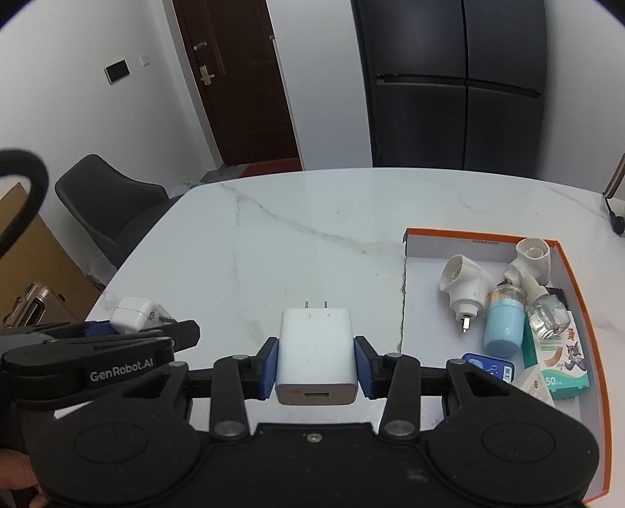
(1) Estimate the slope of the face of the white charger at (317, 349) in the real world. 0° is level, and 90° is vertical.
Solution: 13 degrees
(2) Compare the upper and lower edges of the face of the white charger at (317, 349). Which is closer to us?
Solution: The lower edge
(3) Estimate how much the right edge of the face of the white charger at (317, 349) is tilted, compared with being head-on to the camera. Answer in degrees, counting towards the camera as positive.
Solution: -2
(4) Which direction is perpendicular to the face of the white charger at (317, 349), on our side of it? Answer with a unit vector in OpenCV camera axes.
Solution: [0.01, -0.83, -0.56]
